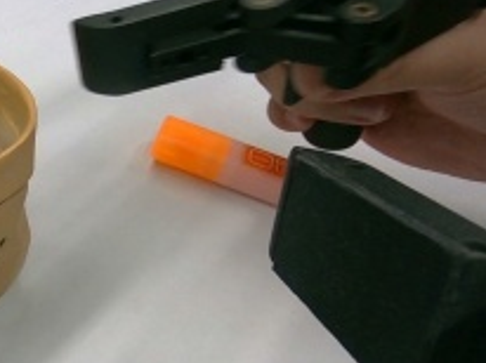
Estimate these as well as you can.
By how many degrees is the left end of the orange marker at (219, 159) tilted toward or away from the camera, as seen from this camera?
5 degrees toward
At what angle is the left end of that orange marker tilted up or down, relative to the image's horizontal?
20 degrees up
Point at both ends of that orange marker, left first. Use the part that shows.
(157, 137) and (286, 183)
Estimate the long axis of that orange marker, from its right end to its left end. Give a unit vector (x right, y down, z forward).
[-0.92, -0.37, -0.14]
